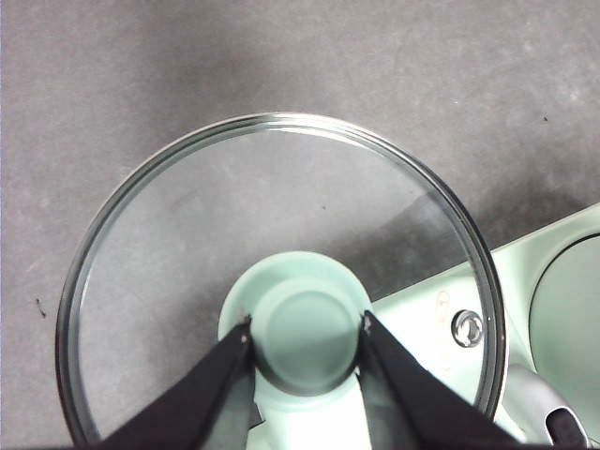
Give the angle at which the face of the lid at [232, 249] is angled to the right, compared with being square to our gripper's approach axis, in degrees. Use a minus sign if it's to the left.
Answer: 6
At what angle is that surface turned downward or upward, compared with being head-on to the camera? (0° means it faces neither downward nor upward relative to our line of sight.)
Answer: 6 deg upward.
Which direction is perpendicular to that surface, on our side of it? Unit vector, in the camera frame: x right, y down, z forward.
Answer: [0.07, -0.17, -0.98]
